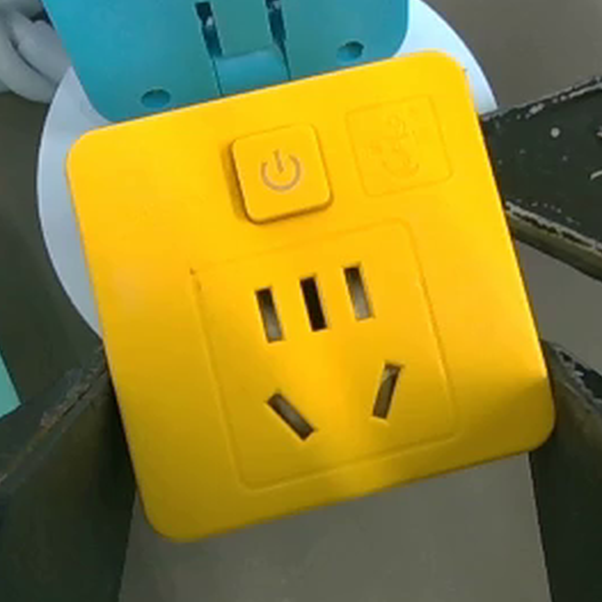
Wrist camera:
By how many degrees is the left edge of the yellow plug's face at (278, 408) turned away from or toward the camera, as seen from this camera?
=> 0 degrees
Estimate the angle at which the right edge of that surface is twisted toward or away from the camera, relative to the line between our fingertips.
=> Away by 5 degrees
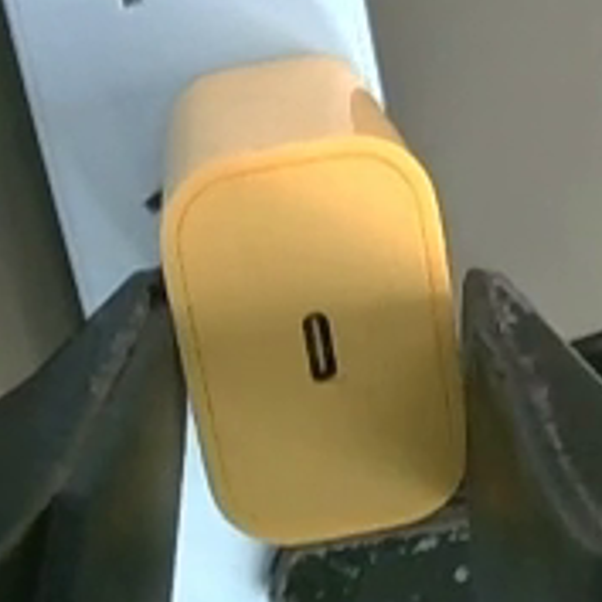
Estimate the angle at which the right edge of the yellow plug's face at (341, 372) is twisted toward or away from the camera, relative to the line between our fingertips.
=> Away by 6 degrees
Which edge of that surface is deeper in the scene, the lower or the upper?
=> Lower
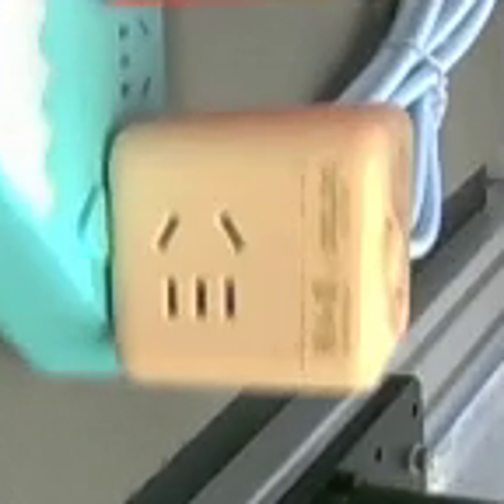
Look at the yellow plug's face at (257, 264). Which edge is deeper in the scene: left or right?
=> Left
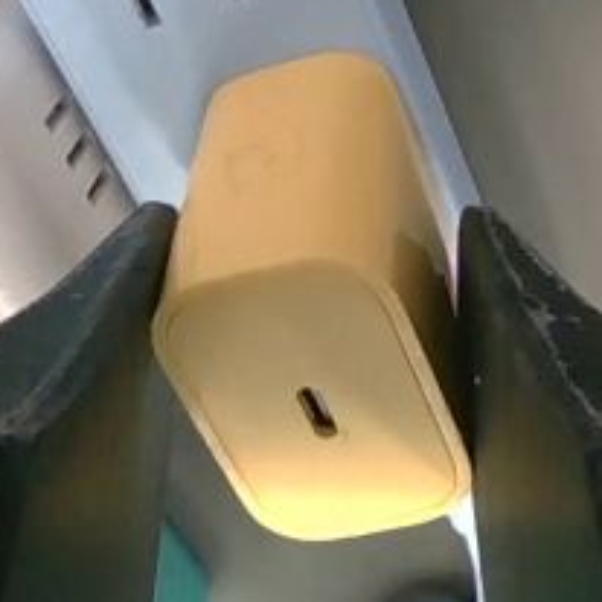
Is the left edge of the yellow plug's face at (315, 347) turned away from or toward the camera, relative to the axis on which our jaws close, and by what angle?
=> Away by 4 degrees
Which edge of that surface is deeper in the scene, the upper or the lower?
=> Lower
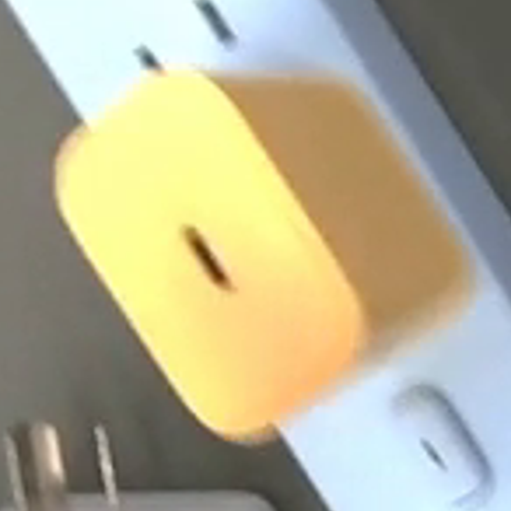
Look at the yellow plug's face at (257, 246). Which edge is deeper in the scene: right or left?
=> Left
